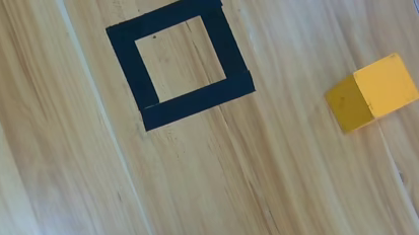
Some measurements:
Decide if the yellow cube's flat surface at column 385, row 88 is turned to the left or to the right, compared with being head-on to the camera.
To the right.
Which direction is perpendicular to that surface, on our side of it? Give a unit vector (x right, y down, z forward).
x=0.21, y=-0.31, z=-0.93
